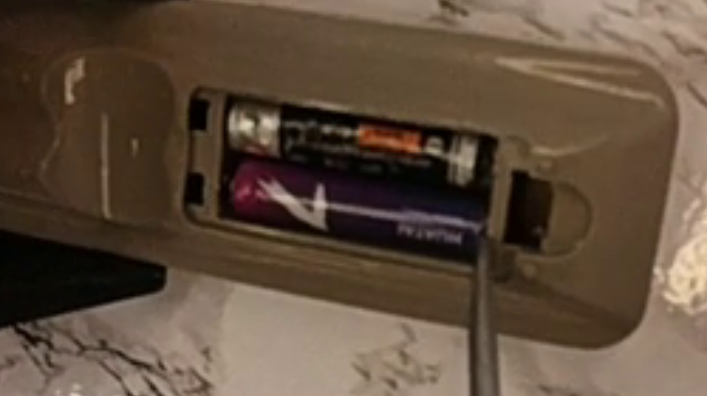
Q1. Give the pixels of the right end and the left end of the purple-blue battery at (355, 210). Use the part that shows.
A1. (483, 232) and (227, 188)

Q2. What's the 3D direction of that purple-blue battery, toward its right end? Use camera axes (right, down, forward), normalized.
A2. x=0.96, y=0.16, z=-0.21

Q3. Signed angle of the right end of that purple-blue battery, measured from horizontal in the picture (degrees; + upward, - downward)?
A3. -10

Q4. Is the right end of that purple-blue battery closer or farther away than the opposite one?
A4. closer

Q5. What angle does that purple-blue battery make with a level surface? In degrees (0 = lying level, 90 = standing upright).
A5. 5°

